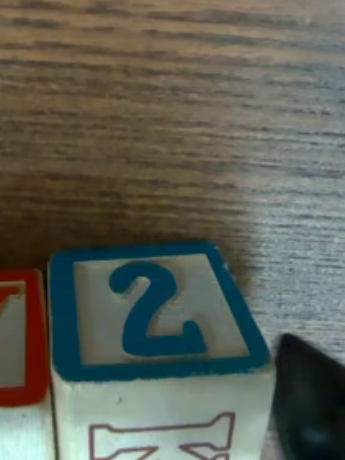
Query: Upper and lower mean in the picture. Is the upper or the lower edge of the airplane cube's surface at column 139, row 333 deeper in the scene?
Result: Upper
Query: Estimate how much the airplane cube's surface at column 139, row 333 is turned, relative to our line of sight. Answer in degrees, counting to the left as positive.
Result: -6
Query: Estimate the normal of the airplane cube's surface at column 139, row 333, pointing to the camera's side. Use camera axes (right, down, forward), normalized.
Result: [0.10, -0.79, -0.61]
